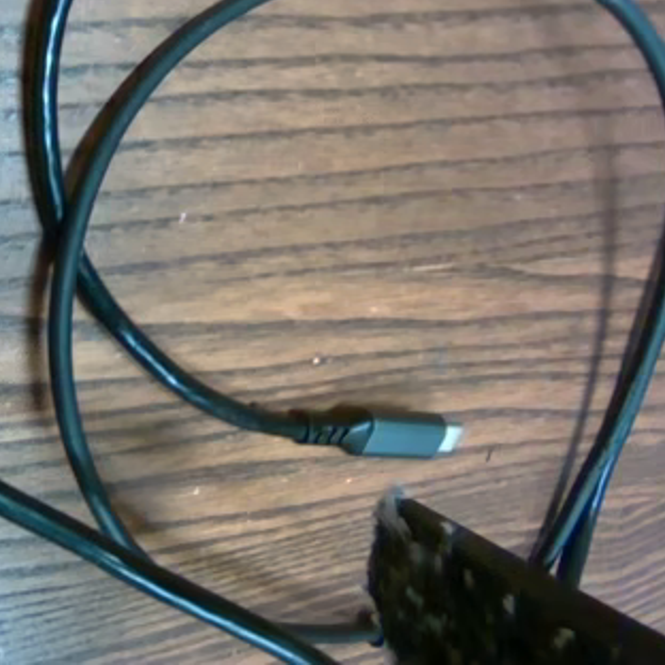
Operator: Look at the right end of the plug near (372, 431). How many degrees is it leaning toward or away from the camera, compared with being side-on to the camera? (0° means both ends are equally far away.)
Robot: away by 39 degrees
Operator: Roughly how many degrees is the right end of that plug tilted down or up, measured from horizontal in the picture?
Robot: down by 4 degrees
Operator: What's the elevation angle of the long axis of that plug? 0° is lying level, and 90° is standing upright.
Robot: 9 degrees
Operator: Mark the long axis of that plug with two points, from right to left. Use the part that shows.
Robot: (461, 438) and (290, 424)
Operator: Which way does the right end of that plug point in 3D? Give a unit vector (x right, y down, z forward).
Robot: x=0.81, y=0.09, z=0.58
